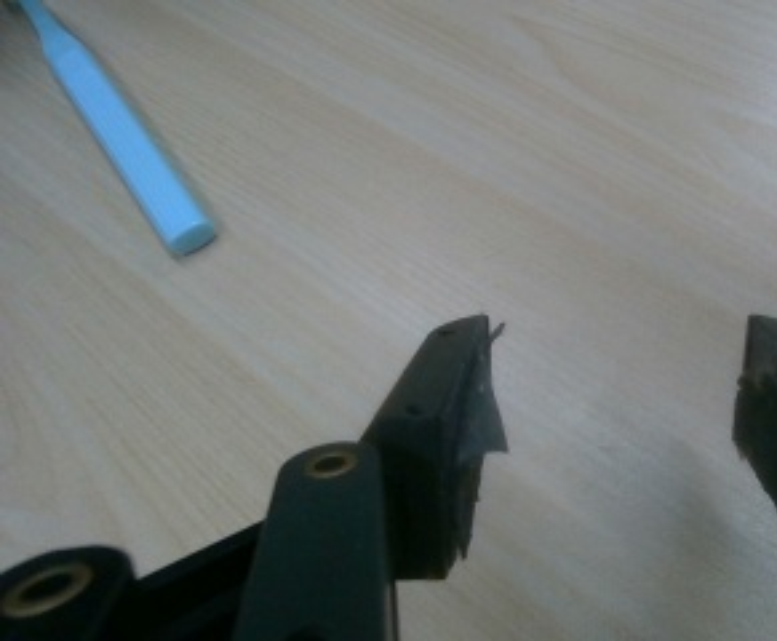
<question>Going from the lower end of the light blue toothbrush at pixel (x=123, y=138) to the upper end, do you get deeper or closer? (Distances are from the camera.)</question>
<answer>deeper</answer>
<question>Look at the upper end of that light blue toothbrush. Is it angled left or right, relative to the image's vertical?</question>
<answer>left</answer>
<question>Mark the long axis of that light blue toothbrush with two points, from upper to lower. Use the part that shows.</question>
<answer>(x=25, y=0) and (x=198, y=248)</answer>
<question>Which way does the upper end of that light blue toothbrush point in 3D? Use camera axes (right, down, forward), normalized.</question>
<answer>[-0.52, -0.66, 0.54]</answer>
